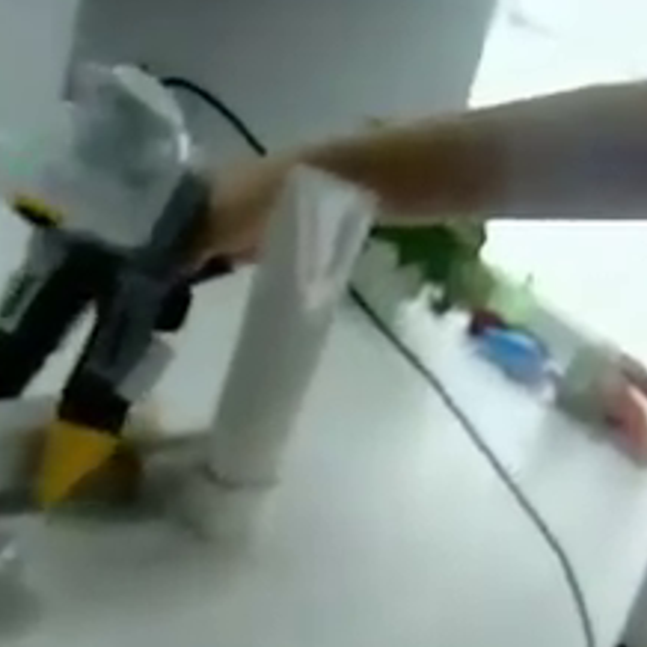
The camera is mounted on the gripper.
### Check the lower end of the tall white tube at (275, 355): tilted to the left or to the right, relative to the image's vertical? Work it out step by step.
Ends: lower (211, 535); upper (331, 176)
Result: to the left

